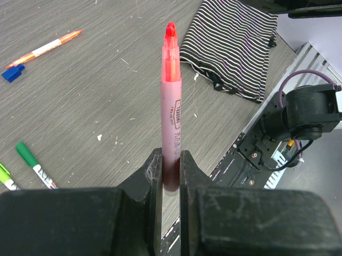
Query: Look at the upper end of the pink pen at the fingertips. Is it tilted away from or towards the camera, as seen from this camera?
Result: towards
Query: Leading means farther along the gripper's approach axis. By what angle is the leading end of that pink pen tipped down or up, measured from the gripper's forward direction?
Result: 68 degrees up
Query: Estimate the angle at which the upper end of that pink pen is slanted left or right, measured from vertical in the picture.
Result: 0 degrees
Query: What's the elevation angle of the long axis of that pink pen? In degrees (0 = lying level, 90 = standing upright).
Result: 40 degrees
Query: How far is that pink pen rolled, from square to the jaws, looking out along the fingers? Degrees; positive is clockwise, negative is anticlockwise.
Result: -1
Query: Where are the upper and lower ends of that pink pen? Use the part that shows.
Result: (170, 22) and (172, 191)
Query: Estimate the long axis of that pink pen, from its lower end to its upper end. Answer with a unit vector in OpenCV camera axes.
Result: [-0.01, -0.88, -0.47]
